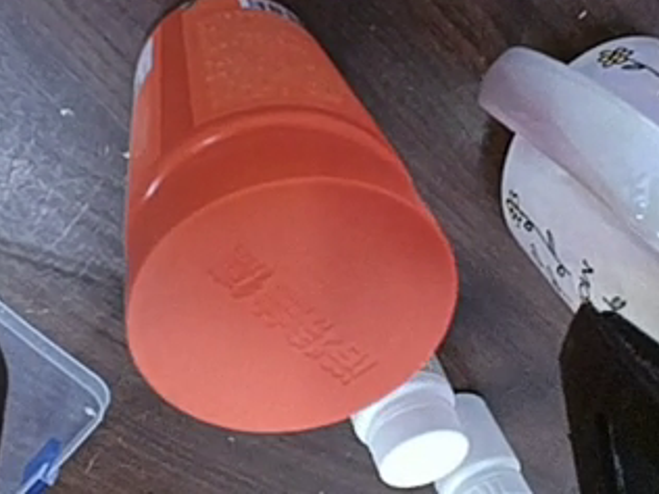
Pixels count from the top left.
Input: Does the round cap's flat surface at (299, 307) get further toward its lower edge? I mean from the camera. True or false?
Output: True
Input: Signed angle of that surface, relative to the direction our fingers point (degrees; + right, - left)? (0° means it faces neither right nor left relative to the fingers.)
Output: 9
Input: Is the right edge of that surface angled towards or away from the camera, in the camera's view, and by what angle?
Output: Away from the camera by 13 degrees
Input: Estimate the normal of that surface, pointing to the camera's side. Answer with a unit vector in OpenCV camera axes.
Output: [0.22, 0.54, -0.81]
